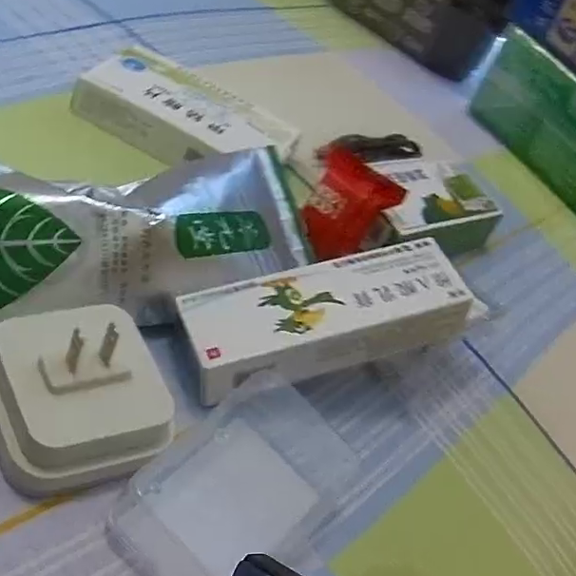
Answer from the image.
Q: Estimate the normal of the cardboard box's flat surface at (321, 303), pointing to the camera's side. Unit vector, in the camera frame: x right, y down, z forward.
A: (0.09, -0.68, -0.73)
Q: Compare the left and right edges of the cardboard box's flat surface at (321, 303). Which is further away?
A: Right
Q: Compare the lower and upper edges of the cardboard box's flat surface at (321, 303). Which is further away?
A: Upper
